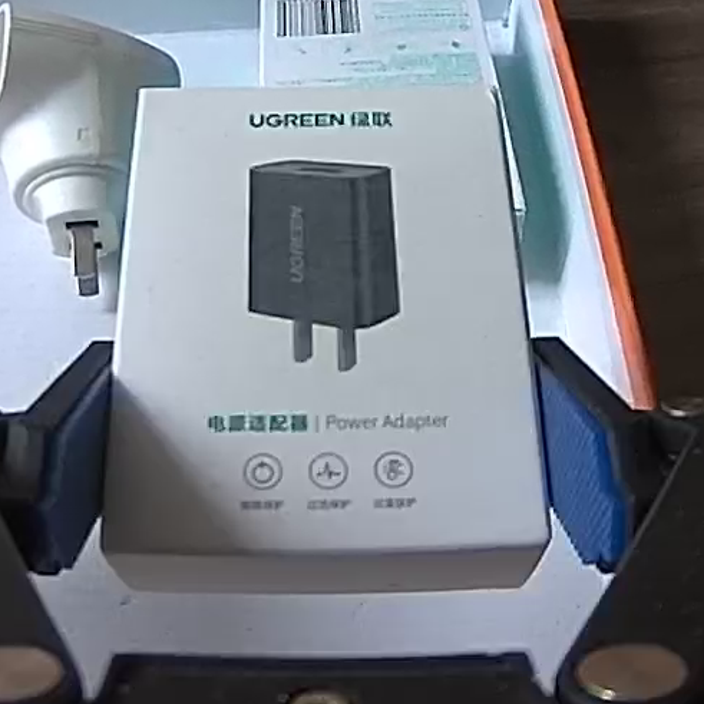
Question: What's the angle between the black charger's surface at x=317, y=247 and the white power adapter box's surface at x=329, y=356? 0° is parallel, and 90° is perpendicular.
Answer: 0 degrees

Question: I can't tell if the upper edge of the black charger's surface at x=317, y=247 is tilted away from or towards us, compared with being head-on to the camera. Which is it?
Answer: away from us

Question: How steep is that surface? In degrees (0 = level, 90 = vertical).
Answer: 9 degrees

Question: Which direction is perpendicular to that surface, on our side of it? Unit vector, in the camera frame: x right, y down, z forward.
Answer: (0.01, -0.43, -0.90)

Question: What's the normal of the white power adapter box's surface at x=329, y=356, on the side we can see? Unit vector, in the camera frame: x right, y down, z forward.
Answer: (0.01, -0.42, -0.91)

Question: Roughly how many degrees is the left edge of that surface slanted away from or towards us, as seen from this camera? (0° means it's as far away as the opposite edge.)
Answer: 0 degrees

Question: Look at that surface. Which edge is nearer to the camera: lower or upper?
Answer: the lower edge

